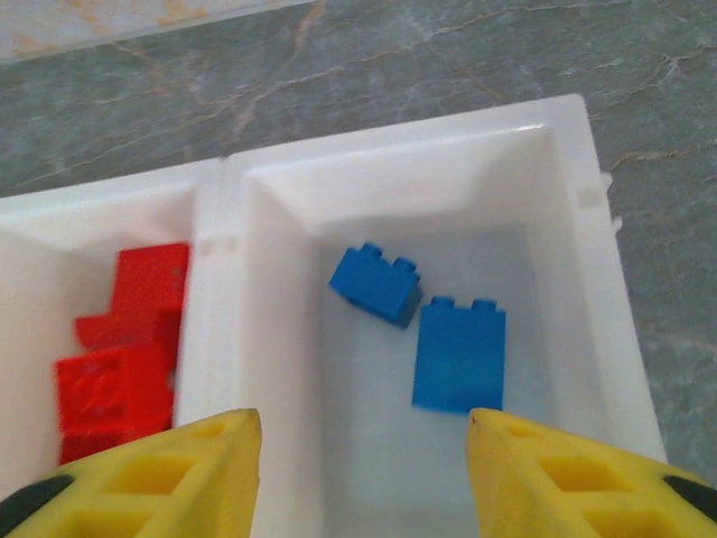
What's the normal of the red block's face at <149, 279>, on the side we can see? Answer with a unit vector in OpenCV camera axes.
[-0.23, -0.28, -0.93]
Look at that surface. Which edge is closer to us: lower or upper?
the lower edge
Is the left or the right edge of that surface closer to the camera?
the right edge
